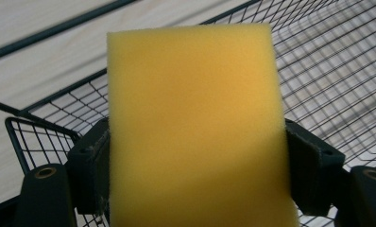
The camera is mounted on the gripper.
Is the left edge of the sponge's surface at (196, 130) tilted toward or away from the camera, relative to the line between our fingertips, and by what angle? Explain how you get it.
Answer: Normal (right, down, forward): x=0.07, y=-0.07, z=-1.00
Line between the fingertips: x=1.00, y=0.00, z=0.06
Result: 0°.
